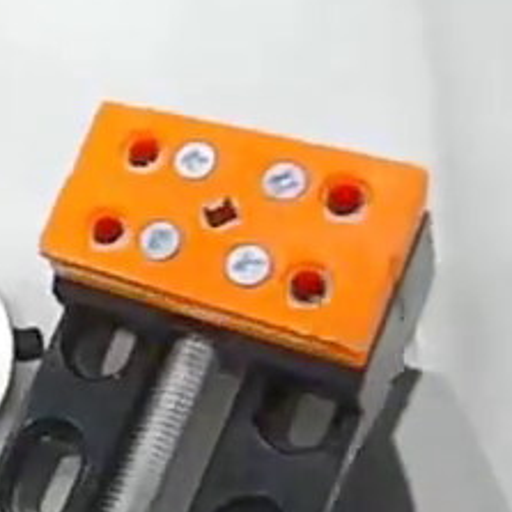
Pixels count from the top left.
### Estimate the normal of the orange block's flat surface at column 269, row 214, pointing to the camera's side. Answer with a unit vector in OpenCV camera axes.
(-0.05, -0.36, -0.93)

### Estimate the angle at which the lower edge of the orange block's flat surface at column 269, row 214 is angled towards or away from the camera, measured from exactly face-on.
23 deg towards

